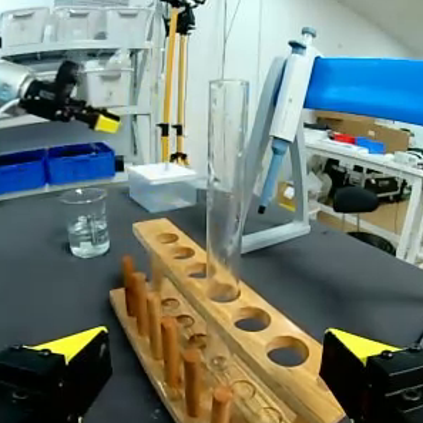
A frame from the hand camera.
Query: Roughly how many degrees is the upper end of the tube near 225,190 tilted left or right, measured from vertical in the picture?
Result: right by 3 deg
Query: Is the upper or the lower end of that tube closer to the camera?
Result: upper
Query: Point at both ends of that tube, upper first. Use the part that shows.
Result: 229,79 and 219,301
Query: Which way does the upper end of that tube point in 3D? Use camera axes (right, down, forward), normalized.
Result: (0.03, -0.93, -0.37)
